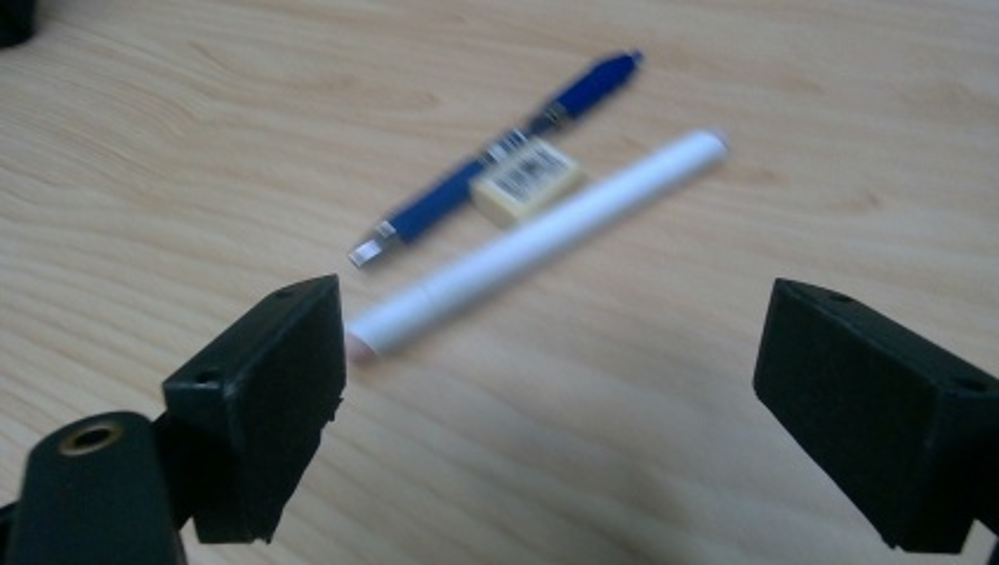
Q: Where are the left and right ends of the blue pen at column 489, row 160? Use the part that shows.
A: column 352, row 262 and column 638, row 51
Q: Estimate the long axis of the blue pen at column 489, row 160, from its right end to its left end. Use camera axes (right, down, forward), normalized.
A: x=-0.70, y=0.61, z=-0.38
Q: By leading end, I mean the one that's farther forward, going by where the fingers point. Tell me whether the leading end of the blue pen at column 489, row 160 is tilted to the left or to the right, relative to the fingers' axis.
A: right
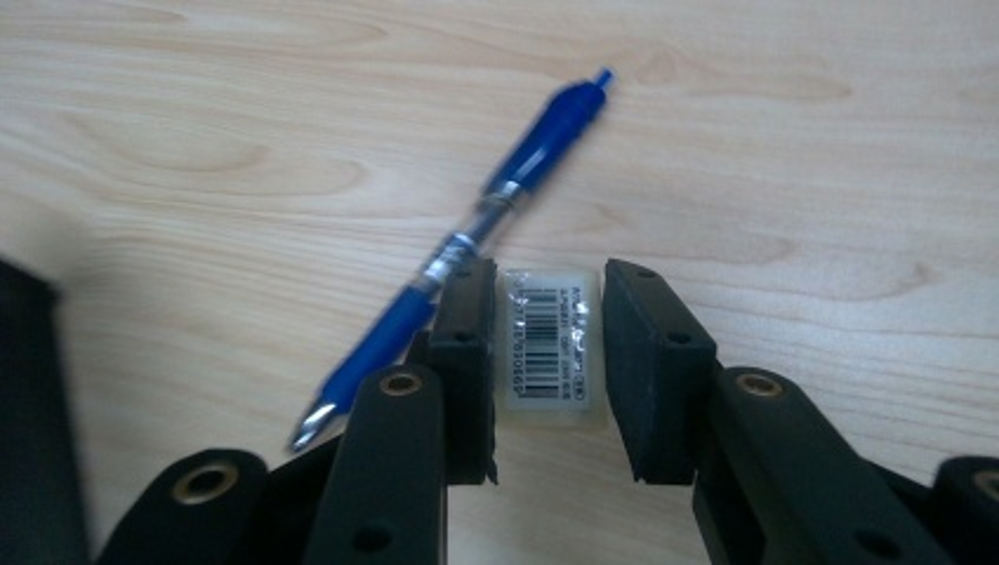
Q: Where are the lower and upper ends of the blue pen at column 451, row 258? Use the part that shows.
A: column 293, row 451 and column 606, row 69
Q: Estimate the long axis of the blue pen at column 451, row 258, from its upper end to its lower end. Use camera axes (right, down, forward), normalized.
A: x=-0.60, y=0.77, z=-0.22
